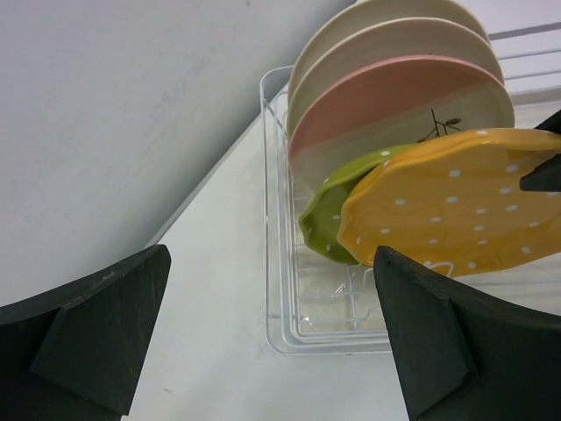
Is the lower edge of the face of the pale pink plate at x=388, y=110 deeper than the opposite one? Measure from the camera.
Yes.
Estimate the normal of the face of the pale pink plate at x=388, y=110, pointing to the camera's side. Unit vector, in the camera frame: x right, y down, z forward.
x=-0.02, y=0.83, z=-0.56
